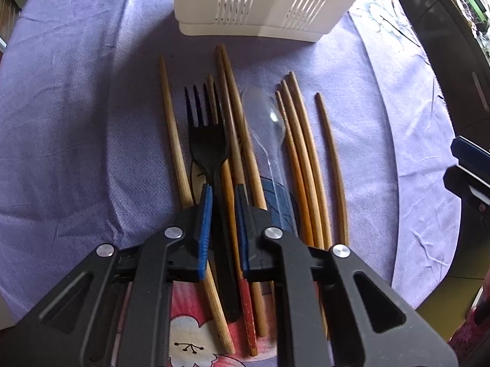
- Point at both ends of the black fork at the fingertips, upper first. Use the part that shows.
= (202, 84) and (233, 321)
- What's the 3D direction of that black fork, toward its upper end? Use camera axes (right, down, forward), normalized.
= (-0.14, -0.99, 0.00)
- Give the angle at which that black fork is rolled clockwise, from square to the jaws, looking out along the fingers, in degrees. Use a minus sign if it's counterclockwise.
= -8
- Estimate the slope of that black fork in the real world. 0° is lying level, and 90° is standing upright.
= 0°
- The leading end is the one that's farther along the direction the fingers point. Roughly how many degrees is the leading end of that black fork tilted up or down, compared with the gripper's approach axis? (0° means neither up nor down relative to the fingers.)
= 62° up
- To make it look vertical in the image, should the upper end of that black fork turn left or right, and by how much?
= turn it 7° right
